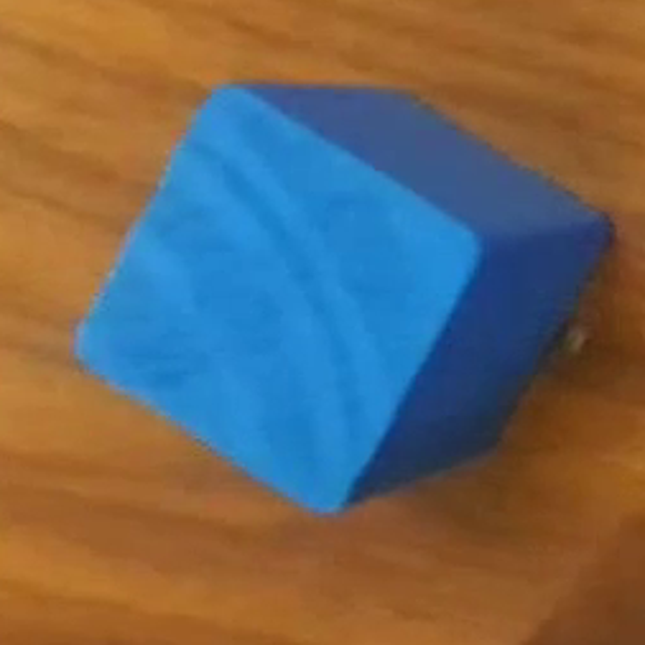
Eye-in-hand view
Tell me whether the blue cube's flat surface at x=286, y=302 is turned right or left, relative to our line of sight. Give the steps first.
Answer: Normal (right, down, forward): (-0.47, 0.04, -0.88)
Result: left
